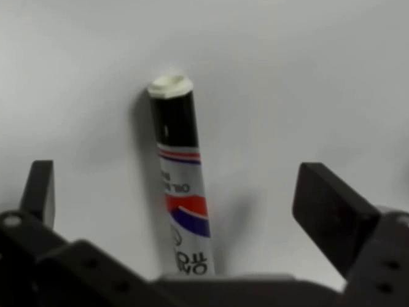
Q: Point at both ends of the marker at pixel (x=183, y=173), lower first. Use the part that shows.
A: (x=197, y=275) and (x=169, y=75)
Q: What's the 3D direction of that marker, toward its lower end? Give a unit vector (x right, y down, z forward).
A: (0.09, 0.90, 0.43)
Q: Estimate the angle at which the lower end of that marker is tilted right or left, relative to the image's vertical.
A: right by 8°
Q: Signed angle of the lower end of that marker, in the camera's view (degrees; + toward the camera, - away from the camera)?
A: -29
